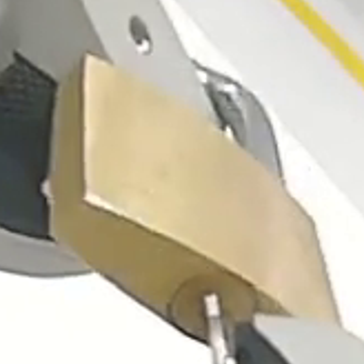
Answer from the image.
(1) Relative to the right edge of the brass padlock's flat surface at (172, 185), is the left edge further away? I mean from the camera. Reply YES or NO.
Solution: NO
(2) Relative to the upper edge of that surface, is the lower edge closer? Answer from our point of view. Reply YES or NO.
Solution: YES
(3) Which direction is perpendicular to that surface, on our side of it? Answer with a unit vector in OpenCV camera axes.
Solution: x=0.55, y=-0.57, z=-0.61
